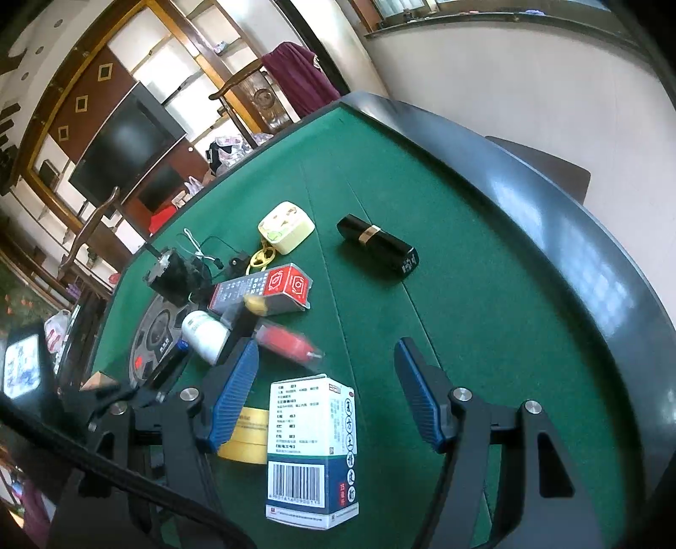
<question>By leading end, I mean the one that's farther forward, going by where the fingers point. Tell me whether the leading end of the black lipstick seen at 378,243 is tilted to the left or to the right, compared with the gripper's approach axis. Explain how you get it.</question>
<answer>Ends: left 339,220; right 415,268
Axis, right to left (right, down, forward): (-0.54, -0.48, 0.69)
Fingers: (-0.05, -0.24, 0.97)
Result: Left</answer>
